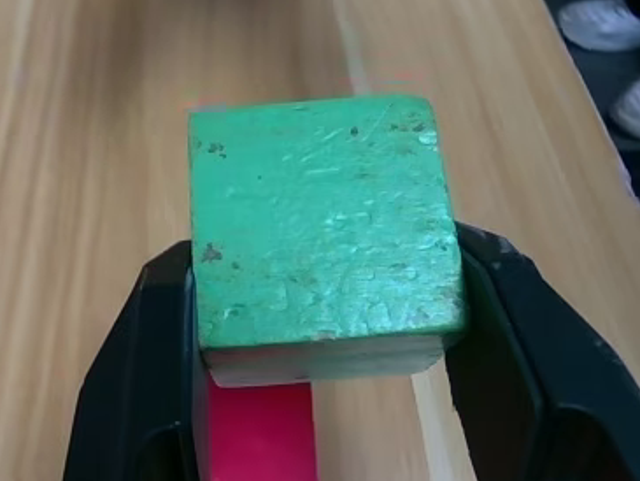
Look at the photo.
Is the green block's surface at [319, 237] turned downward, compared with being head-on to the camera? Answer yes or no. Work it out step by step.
Normal (right, down, forward): (0.06, -0.37, -0.93)
Result: No.

